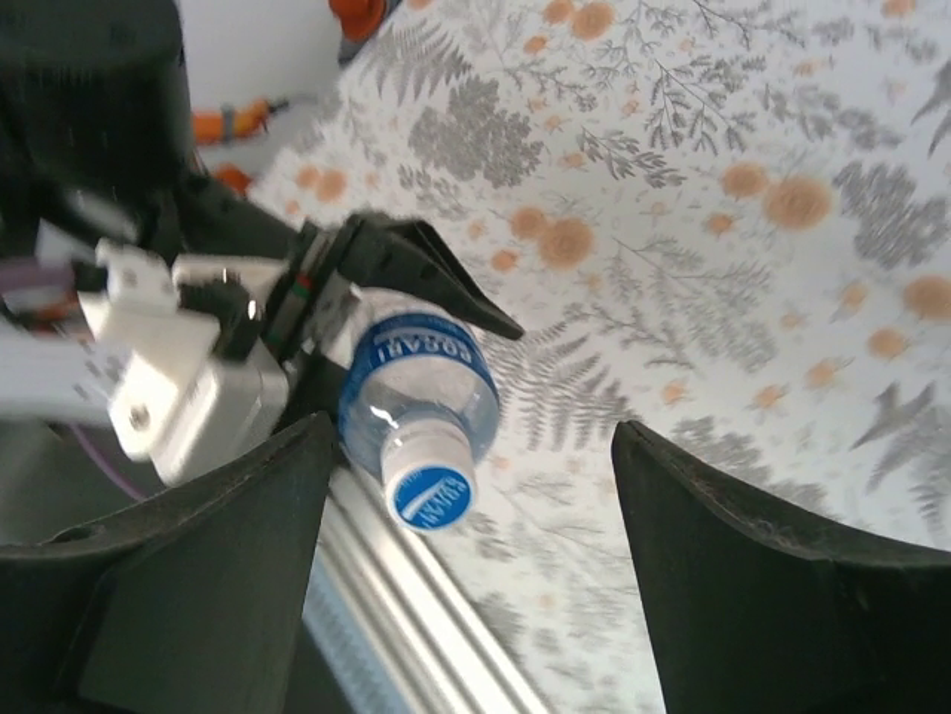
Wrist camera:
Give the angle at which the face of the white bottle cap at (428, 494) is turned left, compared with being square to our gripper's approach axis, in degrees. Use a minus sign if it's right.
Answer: -10
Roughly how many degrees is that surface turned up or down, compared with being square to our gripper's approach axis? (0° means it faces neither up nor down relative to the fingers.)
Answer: up by 30 deg
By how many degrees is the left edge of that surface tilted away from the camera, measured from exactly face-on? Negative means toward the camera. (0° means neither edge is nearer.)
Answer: -5
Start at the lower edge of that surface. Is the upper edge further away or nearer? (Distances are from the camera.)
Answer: nearer
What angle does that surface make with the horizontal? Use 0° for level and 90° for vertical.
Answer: 49 deg
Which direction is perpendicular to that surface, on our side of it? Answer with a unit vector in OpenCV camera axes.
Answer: x=0.14, y=0.34, z=-0.93
